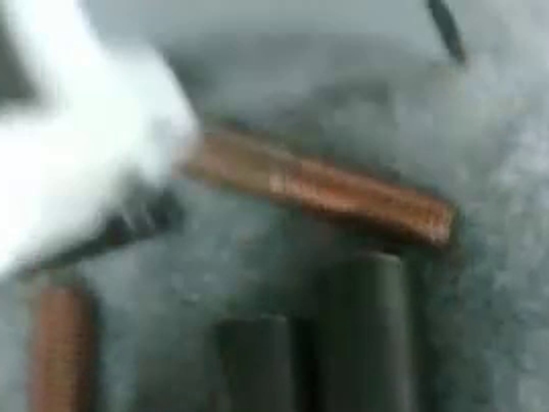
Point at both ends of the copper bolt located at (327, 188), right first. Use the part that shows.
(453, 226) and (188, 147)

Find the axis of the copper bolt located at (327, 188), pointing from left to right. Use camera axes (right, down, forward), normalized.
x=0.86, y=0.22, z=-0.46

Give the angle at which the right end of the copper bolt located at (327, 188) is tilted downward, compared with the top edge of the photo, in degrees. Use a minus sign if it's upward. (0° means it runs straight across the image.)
17

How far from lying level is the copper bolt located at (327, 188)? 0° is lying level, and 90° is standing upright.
3°.

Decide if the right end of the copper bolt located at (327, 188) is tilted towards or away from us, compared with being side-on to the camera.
Towards us.

